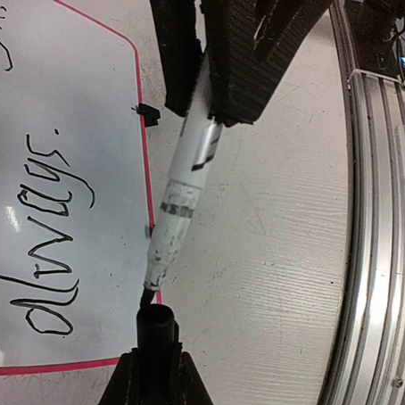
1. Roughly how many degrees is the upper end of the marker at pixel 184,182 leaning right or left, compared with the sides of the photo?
15 degrees right
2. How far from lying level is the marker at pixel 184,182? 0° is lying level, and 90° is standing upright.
24 degrees
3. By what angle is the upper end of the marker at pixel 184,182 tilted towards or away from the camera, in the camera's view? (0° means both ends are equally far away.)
3 degrees towards
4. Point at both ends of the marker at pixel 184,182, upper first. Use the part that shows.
217,56 and 148,307
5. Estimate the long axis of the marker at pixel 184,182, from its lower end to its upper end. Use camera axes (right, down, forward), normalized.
(0.28, -0.96, -0.09)
